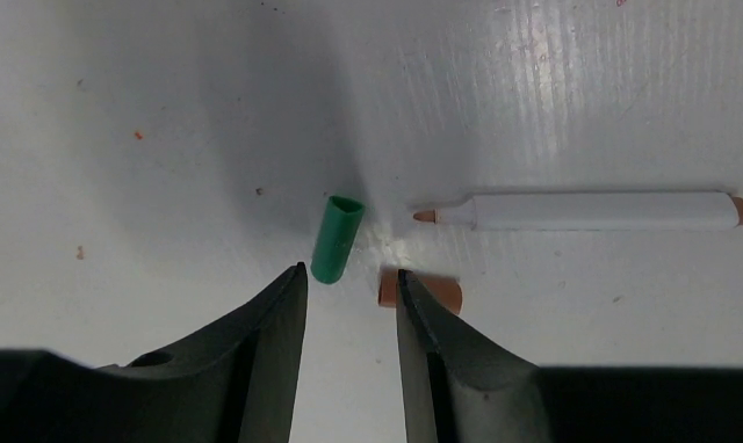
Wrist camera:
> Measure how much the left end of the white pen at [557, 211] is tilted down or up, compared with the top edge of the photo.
Down by 1 degree.
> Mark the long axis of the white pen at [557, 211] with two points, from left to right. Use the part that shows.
[411, 214] and [742, 207]
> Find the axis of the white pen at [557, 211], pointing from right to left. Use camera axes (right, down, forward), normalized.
[-1.00, 0.02, 0.03]
